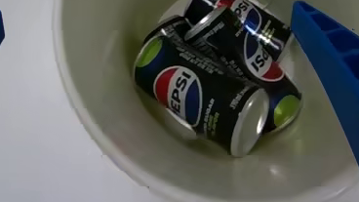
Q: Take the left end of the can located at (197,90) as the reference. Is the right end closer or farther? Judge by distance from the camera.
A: closer
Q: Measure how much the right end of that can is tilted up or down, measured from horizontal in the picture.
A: down by 36 degrees
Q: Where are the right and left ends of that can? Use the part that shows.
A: (260,135) and (140,49)
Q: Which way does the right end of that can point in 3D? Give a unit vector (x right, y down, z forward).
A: [0.76, 0.52, -0.40]
